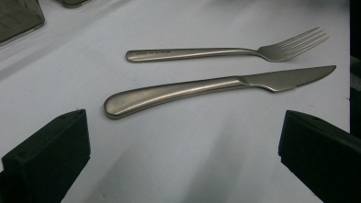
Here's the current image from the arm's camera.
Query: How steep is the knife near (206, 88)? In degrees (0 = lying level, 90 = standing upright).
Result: 0 degrees
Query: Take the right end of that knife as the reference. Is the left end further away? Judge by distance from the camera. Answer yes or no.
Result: No
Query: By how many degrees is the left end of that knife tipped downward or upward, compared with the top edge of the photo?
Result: 7 degrees downward
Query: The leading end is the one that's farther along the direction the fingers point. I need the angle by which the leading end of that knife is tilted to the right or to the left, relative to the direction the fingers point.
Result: 72 degrees to the right
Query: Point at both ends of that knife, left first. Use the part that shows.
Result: (103, 101) and (336, 72)
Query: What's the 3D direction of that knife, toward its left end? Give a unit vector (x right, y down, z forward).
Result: x=-0.93, y=0.13, z=-0.34
